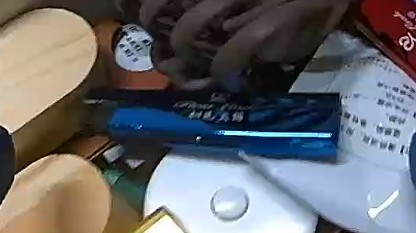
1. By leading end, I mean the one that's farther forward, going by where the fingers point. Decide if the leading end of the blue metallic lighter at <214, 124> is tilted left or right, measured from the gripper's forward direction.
left
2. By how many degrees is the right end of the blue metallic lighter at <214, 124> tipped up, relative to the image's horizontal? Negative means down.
-4
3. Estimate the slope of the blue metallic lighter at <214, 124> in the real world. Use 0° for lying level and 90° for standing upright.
17°
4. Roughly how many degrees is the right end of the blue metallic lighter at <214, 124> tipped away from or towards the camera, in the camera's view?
towards the camera by 24°
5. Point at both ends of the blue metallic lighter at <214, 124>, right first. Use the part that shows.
<341, 129> and <87, 112>
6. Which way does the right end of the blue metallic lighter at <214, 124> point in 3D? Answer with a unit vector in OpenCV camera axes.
(0.92, 0.06, -0.39)
